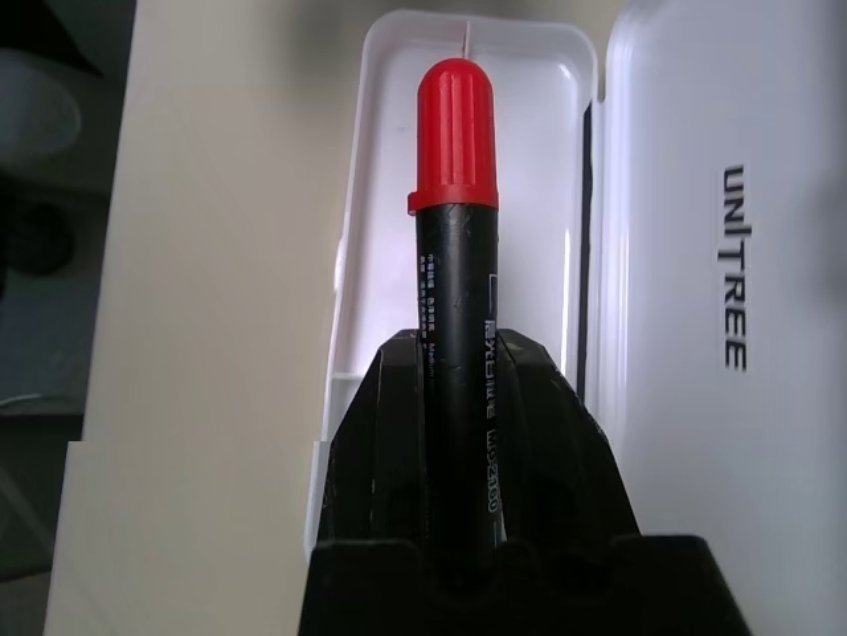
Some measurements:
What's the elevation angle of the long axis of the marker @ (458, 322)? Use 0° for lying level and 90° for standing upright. 7 degrees
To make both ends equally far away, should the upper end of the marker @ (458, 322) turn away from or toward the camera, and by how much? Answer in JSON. {"turn": "none", "degrees": 0}
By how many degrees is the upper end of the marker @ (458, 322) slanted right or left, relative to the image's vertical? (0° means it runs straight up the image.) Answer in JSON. {"direction": "left", "degrees": 1}
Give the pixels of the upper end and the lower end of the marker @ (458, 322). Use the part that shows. (452, 59) and (463, 589)
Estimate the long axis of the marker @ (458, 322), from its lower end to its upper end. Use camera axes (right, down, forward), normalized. [-0.02, -1.00, 0.01]
